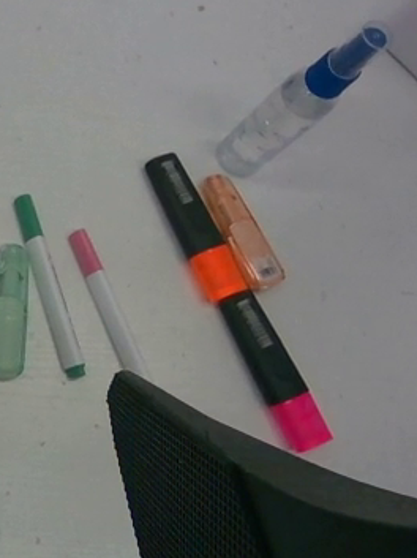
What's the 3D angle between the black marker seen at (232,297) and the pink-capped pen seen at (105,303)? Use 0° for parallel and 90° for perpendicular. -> 4 deg
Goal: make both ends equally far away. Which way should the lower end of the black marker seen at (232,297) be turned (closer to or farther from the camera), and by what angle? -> turn it 2 deg farther from the camera
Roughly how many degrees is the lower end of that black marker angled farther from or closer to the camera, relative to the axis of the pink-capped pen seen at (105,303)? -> 2 deg farther from the camera
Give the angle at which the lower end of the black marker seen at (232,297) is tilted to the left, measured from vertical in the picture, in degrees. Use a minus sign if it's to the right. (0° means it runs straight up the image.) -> -28
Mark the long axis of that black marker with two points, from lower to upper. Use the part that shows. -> (314,449) and (156,156)
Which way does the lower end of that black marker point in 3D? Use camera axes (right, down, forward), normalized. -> x=0.45, y=0.89, z=-0.07
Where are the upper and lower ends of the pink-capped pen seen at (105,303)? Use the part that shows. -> (75,231) and (135,377)
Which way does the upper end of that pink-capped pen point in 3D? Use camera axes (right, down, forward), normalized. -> x=-0.39, y=-0.91, z=0.11
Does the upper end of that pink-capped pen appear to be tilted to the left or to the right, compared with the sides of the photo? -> to the left
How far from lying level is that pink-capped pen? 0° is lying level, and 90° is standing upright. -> 0 deg
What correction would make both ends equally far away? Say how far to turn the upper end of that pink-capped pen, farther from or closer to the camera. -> turn it 8 deg closer to the camera
